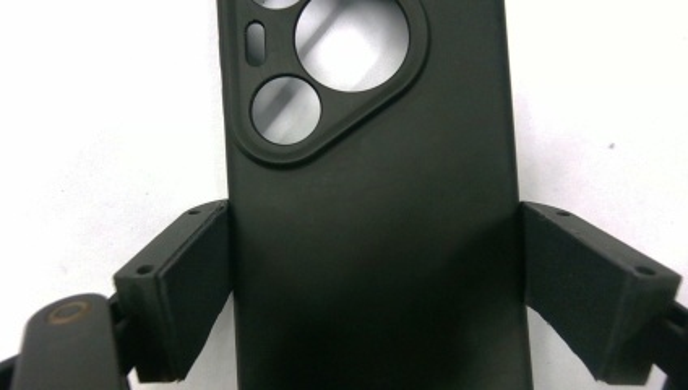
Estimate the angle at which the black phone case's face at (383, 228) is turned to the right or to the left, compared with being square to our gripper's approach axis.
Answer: 1° to the left
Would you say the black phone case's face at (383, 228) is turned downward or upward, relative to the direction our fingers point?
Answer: upward
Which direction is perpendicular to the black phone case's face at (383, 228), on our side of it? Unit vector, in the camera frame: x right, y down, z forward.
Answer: (-0.01, -0.03, -1.00)
